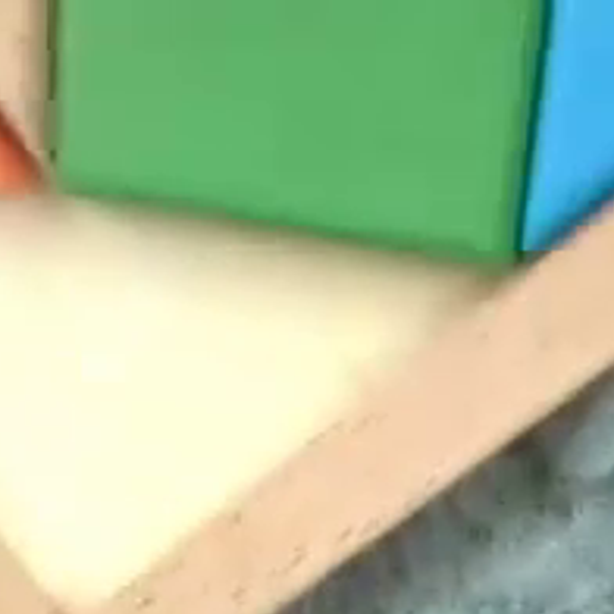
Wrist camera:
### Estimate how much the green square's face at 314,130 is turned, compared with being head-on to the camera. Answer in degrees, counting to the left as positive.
12

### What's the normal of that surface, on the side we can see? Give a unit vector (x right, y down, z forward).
(-0.21, 0.09, -0.97)

